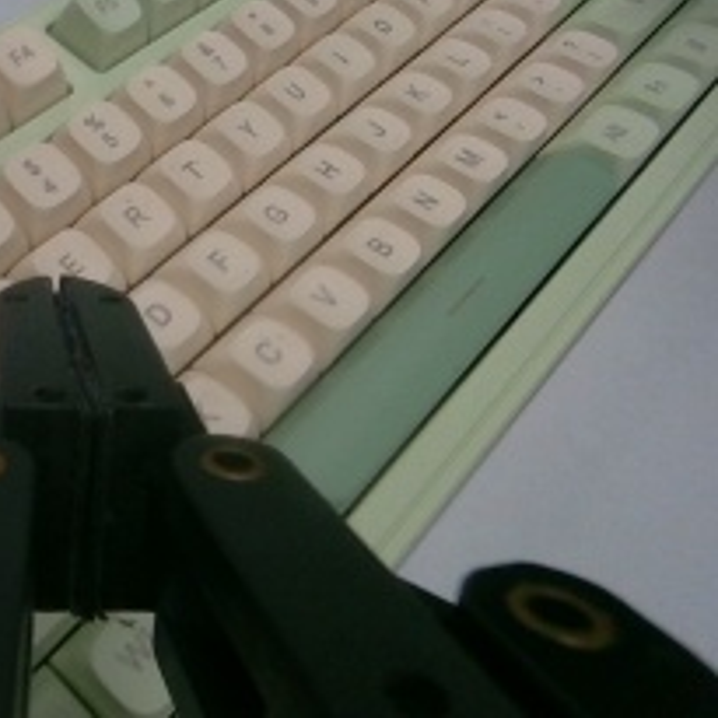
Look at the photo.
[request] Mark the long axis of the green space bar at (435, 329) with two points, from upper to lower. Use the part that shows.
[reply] (591, 156) and (302, 478)
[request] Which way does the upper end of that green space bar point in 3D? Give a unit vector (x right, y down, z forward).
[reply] (0.50, -0.59, 0.63)
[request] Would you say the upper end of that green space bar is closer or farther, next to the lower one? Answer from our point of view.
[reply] Farther
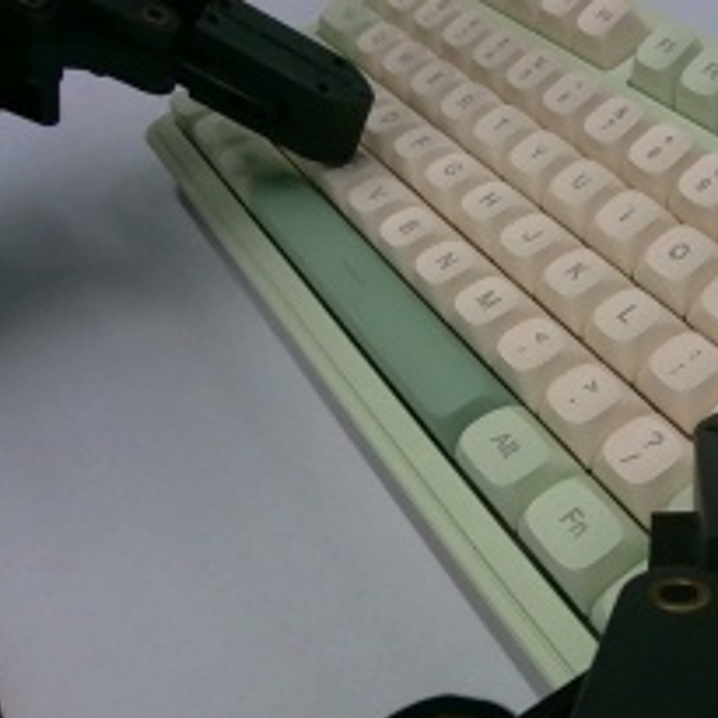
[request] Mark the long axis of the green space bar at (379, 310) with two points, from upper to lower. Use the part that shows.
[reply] (261, 175) and (482, 428)
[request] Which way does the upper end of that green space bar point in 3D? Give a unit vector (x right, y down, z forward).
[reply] (-0.38, -0.53, 0.76)
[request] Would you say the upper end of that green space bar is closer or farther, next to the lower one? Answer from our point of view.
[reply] Farther
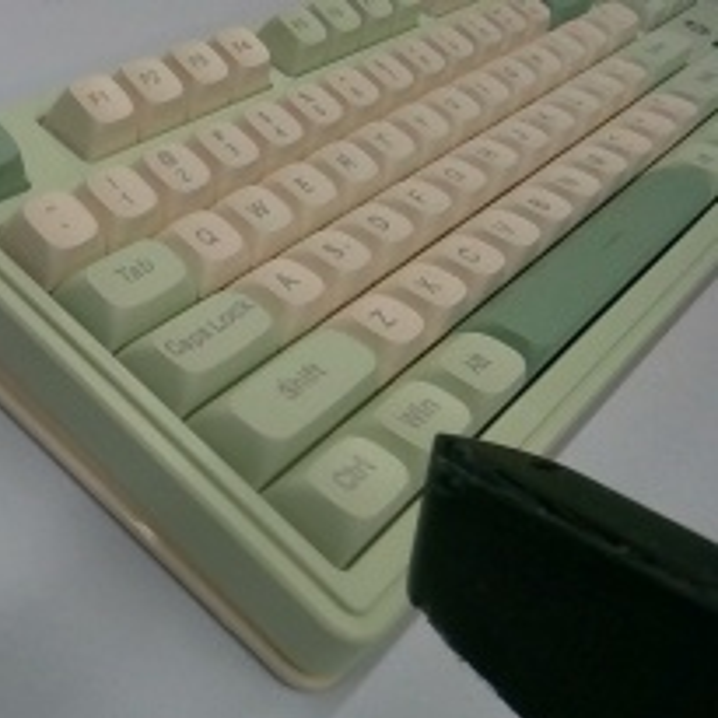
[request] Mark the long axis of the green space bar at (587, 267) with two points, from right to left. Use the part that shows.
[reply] (702, 169) and (493, 350)
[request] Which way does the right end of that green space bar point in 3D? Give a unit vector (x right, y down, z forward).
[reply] (0.48, -0.40, 0.78)
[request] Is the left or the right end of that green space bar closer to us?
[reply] The left end
